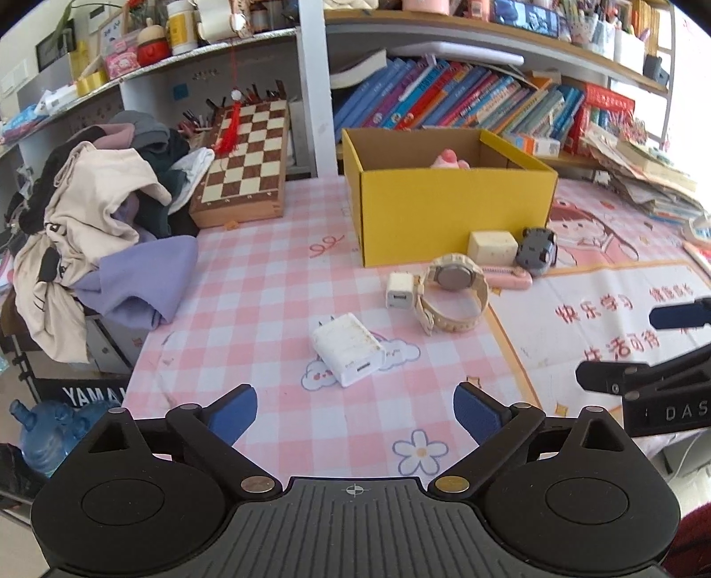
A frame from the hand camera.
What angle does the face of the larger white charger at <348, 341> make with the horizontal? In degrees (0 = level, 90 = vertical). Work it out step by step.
Normal (right, down, forward): (-0.06, -0.75, -0.66)
Up: (-0.05, -0.76, -0.64)
Result: 2 degrees.
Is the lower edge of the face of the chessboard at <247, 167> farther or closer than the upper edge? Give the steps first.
Normal (right, down, forward): (-0.01, -0.41, -0.91)
Result: Closer.
